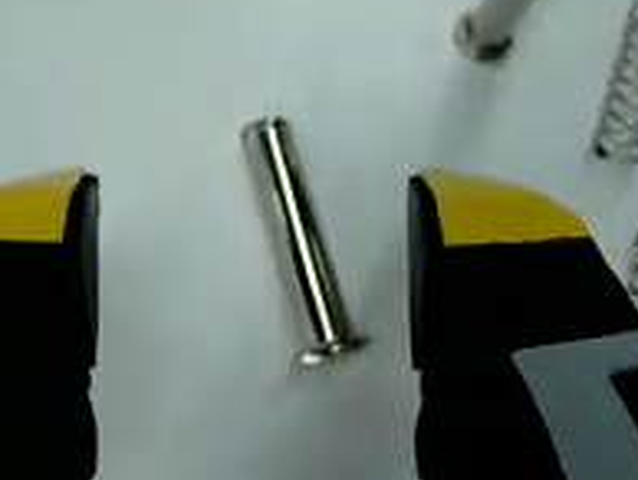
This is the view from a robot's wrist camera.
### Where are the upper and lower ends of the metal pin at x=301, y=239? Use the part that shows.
x=264, y=118 and x=339, y=357

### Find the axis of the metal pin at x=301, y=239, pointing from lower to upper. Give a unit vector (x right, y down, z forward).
x=-0.30, y=-0.94, z=0.17

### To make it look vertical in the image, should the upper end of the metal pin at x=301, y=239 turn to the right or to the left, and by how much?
turn it 17 degrees to the right

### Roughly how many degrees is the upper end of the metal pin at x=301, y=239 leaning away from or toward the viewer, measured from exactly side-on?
10 degrees away from the viewer

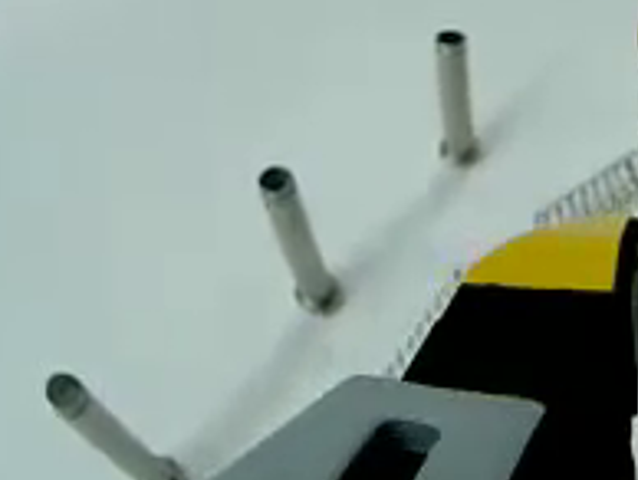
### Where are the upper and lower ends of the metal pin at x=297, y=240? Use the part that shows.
x=271, y=168 and x=326, y=311

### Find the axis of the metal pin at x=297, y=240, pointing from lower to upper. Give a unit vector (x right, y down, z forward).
x=-0.20, y=-0.62, z=-0.76

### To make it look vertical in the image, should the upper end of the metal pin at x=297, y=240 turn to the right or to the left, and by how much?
turn it 21 degrees to the right

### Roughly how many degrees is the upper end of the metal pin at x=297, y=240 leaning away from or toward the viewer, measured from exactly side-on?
49 degrees toward the viewer

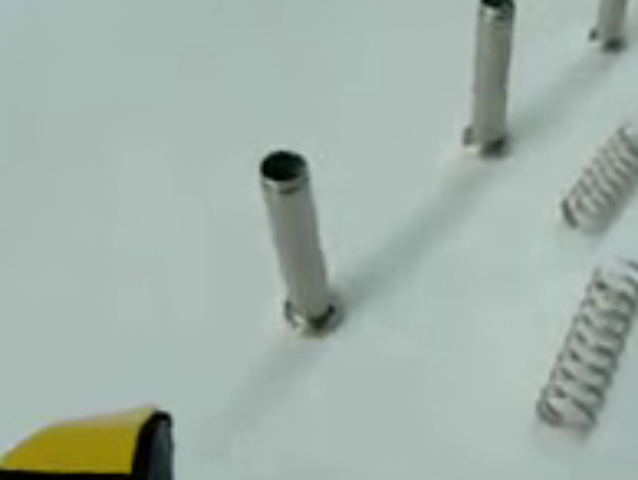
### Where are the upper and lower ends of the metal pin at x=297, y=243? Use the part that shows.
x=280, y=151 and x=317, y=334

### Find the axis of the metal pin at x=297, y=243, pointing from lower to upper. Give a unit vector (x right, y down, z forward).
x=-0.11, y=-0.66, z=-0.75

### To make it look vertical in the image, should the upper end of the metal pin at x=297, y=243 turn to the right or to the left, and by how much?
turn it 11 degrees to the right

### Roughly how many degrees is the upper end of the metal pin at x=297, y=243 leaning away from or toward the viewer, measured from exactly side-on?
49 degrees toward the viewer

